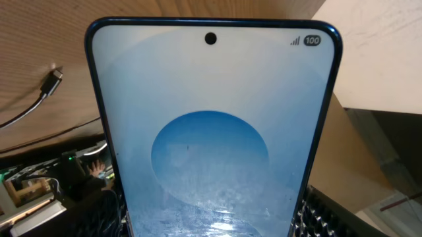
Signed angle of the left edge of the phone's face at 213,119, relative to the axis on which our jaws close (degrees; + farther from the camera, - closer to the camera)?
1
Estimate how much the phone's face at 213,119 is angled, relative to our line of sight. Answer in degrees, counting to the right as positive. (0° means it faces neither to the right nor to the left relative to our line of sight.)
-1
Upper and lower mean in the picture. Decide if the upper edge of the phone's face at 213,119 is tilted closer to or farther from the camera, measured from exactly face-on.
Closer.
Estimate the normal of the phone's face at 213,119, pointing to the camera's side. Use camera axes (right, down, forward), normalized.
x=-0.03, y=0.40, z=-0.92
